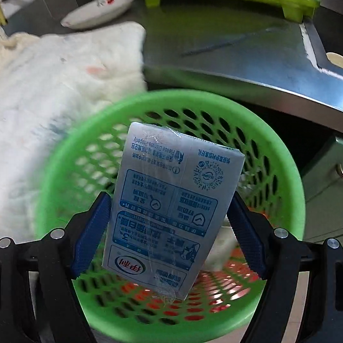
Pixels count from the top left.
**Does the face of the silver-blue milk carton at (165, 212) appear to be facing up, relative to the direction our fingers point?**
Yes.

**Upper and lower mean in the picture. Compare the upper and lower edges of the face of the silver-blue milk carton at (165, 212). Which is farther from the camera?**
Lower.

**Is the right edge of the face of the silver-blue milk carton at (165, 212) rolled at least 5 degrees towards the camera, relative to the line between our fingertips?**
Yes.

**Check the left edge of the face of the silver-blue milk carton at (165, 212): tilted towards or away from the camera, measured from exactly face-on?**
Away.

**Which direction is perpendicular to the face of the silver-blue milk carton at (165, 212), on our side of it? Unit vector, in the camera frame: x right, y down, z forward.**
(-0.20, 0.13, -0.97)

